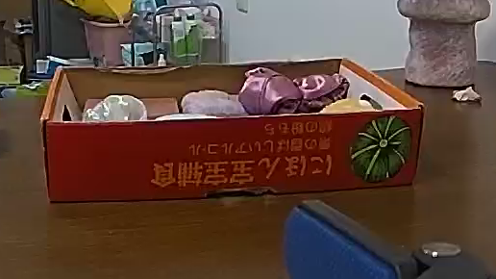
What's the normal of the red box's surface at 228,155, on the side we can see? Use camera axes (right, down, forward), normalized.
(0.22, 0.33, -0.92)
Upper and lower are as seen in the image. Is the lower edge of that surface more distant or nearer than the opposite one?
More distant.
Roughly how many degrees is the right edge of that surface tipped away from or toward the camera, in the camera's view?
Away by 12 deg.
